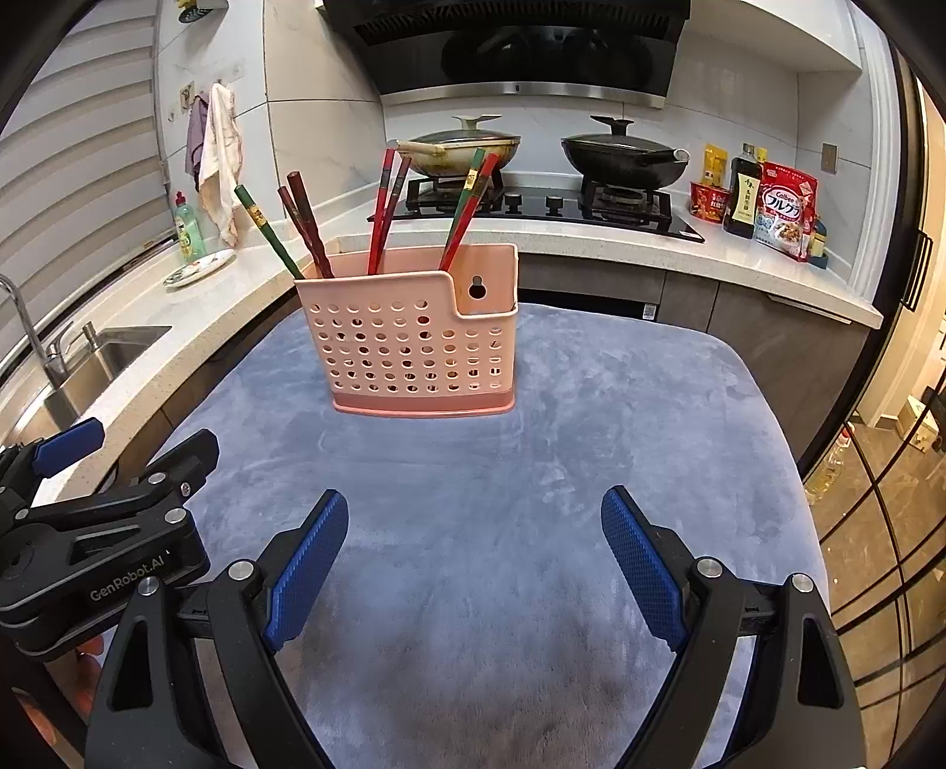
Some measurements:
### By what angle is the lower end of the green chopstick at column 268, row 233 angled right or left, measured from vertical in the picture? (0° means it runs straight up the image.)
34 degrees right

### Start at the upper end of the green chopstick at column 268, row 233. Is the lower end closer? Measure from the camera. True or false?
false

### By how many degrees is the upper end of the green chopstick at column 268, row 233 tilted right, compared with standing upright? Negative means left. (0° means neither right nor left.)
-19

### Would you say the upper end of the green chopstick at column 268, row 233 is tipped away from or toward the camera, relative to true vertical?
toward the camera

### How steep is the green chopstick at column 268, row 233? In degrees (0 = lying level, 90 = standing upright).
70 degrees

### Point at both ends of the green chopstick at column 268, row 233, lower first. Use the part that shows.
column 301, row 281 and column 237, row 186

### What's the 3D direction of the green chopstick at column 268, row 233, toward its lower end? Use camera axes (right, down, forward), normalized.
x=0.23, y=0.54, z=0.81

